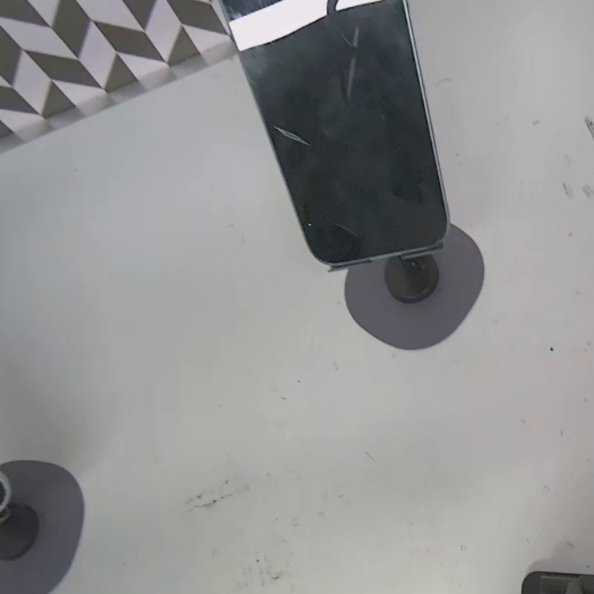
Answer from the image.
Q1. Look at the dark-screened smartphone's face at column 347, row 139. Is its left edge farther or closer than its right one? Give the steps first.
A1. Normal (right, down, forward): [-0.23, 0.35, -0.91]
Result: Farther

